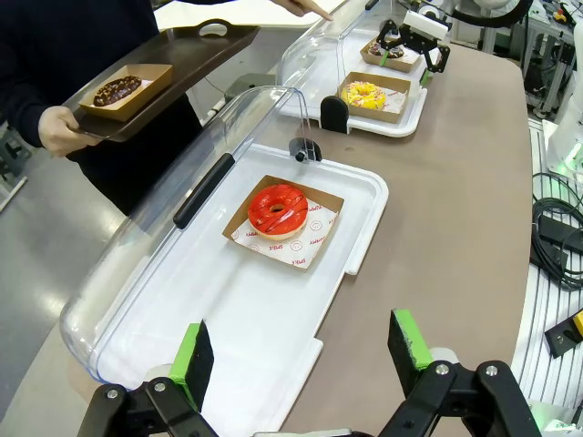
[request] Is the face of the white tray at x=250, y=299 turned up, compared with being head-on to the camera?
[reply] yes
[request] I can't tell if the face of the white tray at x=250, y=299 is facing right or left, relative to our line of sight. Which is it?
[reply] left
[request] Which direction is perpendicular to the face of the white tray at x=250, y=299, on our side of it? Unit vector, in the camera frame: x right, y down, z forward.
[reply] x=-0.15, y=-0.56, z=-0.82
